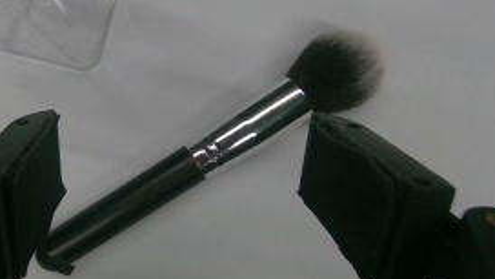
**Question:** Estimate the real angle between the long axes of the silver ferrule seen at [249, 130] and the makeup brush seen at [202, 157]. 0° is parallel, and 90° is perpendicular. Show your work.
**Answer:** Ends: right [304, 93]; left [197, 164]
Axis, left to right (right, down, forward): x=0.82, y=-0.55, z=0.16
Other ends: right [376, 47]; left [39, 260]
Other axis, left to right: x=0.83, y=-0.54, z=0.14
Result: 2 deg

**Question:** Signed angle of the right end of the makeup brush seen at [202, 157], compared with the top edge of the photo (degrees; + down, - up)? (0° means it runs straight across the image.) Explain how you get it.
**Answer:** Ends: right [376, 47]; left [39, 260]
Result: -32

